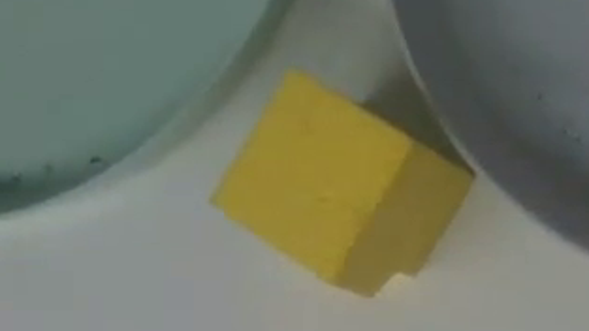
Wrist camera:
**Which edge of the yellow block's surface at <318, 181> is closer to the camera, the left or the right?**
the right edge

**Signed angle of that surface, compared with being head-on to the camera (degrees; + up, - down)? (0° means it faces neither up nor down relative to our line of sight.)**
13

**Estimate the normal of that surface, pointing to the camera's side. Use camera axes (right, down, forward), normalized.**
x=-0.44, y=-0.21, z=-0.87

